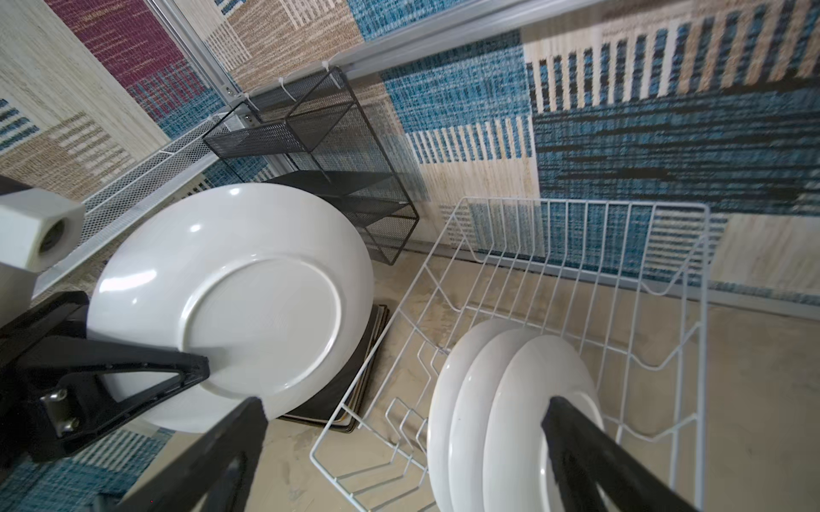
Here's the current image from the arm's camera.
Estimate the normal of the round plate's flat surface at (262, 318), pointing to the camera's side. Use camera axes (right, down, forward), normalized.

(0.48, 0.29, -0.83)

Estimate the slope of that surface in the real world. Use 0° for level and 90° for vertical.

81 deg

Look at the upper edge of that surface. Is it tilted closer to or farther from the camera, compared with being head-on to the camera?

closer

